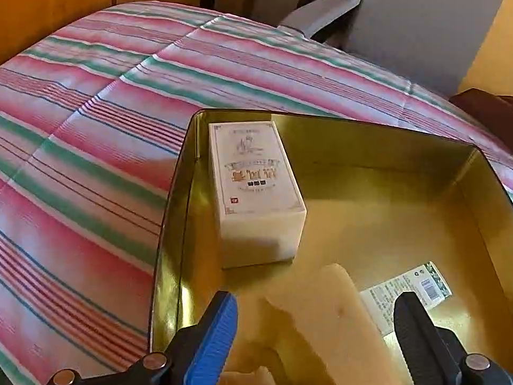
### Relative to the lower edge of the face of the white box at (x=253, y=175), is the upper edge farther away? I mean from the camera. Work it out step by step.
Normal (right, down, forward): x=0.06, y=-0.65, z=-0.76
Result: yes

